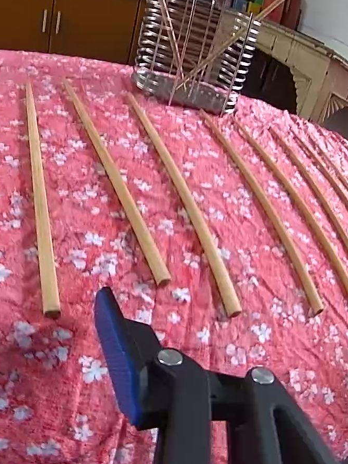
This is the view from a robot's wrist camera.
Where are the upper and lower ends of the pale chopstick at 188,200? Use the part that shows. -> 126,91 and 236,316
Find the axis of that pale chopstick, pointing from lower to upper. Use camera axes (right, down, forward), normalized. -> [-0.28, -0.71, 0.64]
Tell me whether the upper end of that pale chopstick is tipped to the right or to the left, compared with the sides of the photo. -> left
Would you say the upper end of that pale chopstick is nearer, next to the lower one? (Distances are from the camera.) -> nope
